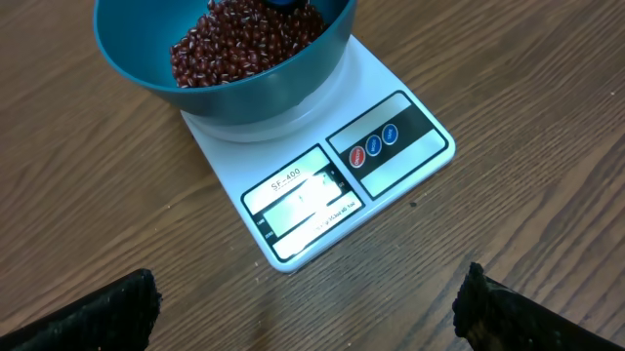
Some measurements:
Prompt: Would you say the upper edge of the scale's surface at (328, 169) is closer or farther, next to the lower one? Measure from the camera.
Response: farther

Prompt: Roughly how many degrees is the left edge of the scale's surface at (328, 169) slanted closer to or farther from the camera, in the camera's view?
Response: 3° farther

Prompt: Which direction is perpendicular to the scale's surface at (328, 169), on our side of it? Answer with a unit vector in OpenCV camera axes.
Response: (-0.10, -0.30, -0.95)

